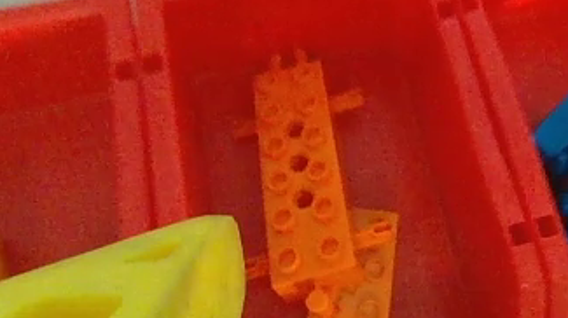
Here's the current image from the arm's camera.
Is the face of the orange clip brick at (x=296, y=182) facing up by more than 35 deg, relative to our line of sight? nope
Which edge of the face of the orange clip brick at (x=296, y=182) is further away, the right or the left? the left edge
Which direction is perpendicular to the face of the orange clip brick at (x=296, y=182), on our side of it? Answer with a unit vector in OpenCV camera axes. x=-0.21, y=-0.45, z=-0.87
